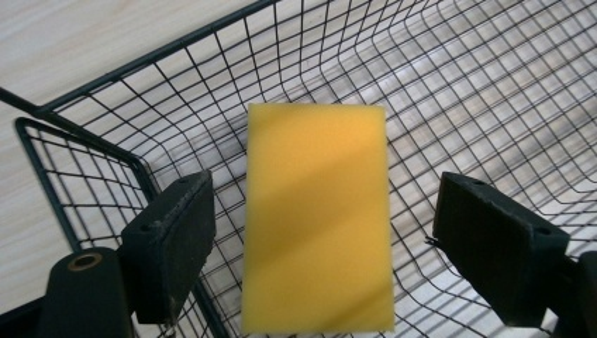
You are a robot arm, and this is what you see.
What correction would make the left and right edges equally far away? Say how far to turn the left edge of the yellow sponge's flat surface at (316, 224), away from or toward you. turn it 5° away from me
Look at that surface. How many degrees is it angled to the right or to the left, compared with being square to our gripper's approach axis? 2° right
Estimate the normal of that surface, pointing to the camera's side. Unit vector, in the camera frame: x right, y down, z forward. x=0.03, y=-0.18, z=-0.98
